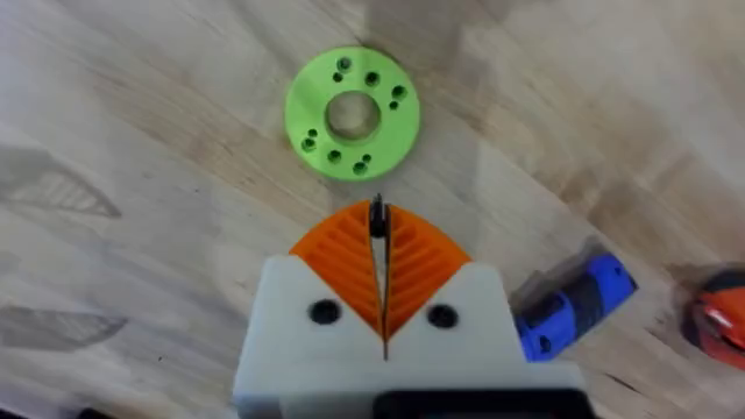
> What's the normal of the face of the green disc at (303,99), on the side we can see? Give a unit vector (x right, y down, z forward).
[0.05, 0.45, -0.89]
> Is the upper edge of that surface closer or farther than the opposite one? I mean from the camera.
closer
